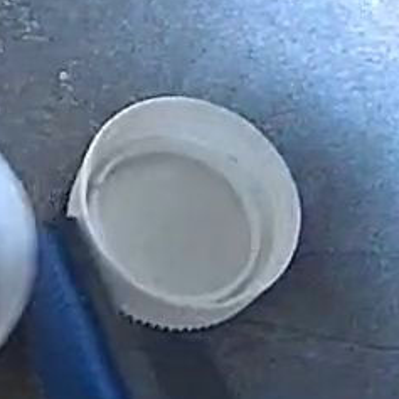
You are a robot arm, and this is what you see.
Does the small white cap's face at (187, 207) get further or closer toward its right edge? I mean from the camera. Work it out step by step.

Normal (right, down, forward): x=0.35, y=-0.45, z=-0.82
Result: Further.

